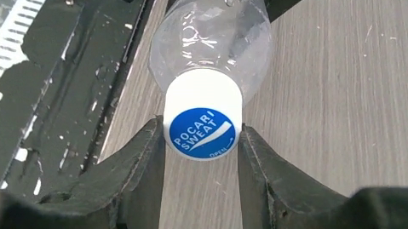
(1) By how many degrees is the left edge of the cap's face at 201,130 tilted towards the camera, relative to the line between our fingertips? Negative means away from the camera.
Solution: -3
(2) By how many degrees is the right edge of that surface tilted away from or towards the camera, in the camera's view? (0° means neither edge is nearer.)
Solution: Towards by 5 degrees
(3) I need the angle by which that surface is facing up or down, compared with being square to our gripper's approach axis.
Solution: Up by 25 degrees
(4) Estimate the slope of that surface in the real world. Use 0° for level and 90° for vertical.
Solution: 56 degrees
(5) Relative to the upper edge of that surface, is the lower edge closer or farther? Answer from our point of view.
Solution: Farther
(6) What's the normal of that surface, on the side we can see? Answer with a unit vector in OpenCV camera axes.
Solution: [-0.06, 0.49, -0.87]
